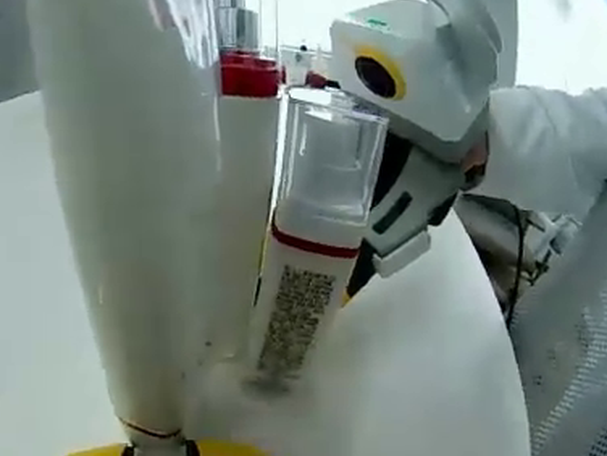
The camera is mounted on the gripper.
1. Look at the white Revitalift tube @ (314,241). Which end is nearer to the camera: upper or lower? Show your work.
Ends: lower (263,384); upper (346,94)
Axis, upper to lower (right, down, forward): [-0.24, 0.88, 0.41]
Result: upper
